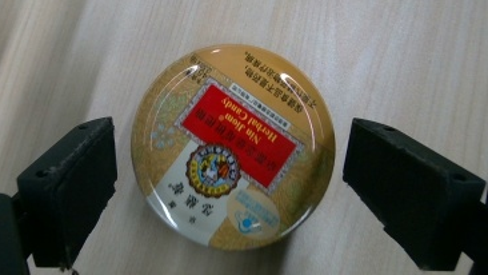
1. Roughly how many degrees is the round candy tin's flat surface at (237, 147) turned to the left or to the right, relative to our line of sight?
7° right
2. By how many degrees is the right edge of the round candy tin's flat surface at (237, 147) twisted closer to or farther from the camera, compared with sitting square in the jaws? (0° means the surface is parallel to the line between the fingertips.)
1° farther
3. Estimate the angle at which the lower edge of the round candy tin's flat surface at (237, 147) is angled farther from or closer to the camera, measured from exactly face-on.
1° closer
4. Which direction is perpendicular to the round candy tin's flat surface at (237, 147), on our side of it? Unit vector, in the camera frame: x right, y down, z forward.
x=0.15, y=-0.06, z=-0.99
